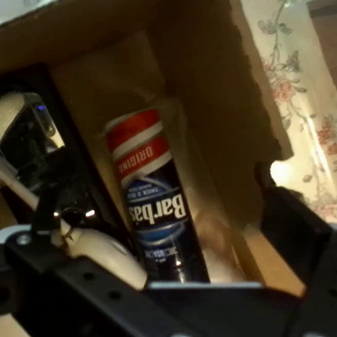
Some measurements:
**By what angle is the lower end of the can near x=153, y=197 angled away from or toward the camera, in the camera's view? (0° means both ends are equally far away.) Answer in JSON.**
{"direction": "away", "degrees": 6}

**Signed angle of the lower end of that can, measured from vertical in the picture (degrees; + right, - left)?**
15

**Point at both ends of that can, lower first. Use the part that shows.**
x=178, y=288 and x=130, y=113

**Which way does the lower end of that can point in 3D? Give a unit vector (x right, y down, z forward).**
[0.26, 0.96, 0.03]

